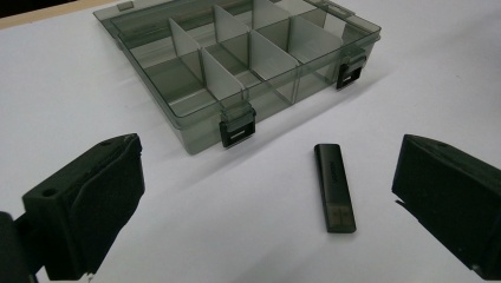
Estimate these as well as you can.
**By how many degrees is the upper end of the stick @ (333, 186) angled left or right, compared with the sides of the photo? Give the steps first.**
Ends: upper (325, 143); lower (342, 233)
Result: left by 11 deg

